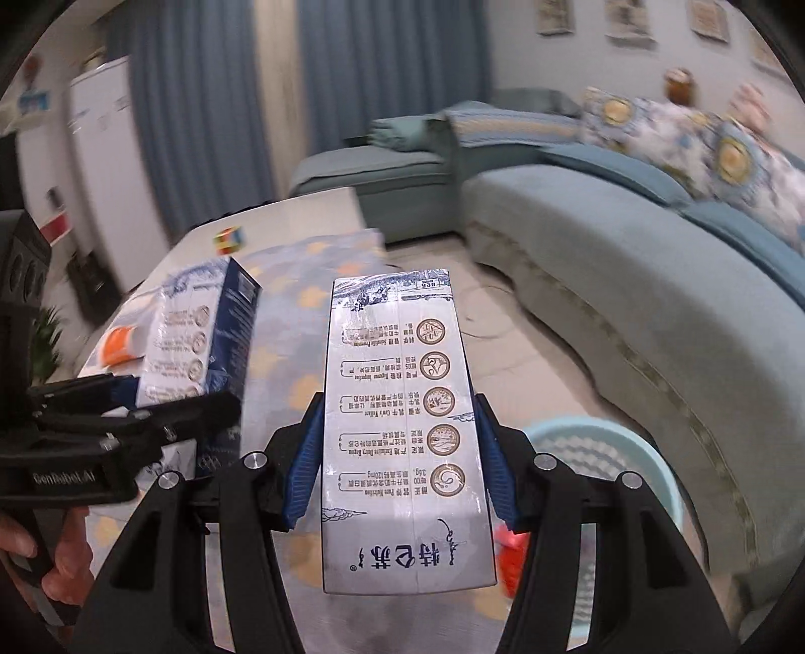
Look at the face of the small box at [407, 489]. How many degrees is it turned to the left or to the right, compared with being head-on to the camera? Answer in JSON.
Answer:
{"direction": "left", "degrees": 4}
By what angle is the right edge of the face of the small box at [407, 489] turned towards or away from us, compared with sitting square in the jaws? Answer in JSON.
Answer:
{"direction": "towards", "degrees": 4}
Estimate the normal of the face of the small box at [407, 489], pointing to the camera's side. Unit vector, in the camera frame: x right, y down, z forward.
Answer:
x=-0.07, y=-0.59, z=-0.80
